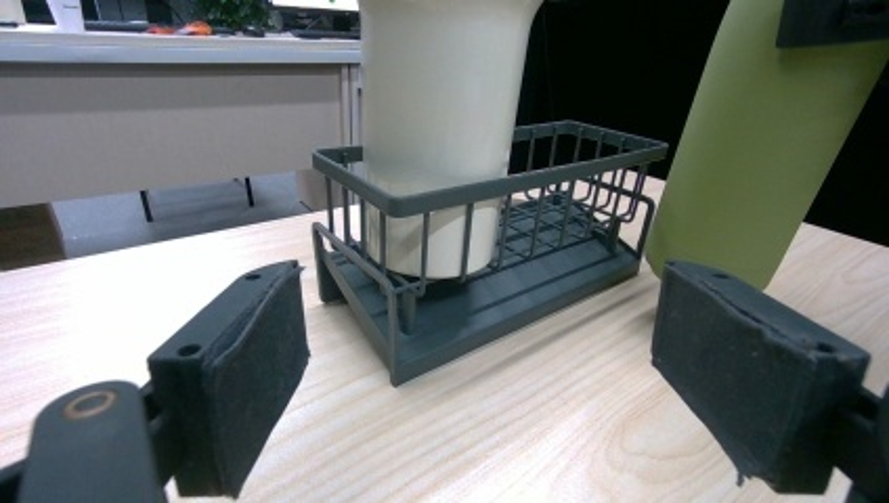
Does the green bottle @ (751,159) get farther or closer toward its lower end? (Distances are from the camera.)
Farther.
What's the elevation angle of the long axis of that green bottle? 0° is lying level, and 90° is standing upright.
87 degrees.
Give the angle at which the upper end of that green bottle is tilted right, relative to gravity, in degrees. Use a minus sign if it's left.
2
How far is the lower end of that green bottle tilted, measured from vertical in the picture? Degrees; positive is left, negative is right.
23
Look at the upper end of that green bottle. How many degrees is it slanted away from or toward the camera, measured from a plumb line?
Toward by 1 degree.
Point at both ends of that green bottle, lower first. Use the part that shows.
(698,287) and (817,2)
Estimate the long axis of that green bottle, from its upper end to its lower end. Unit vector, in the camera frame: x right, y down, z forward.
[-0.08, 0.87, 0.49]
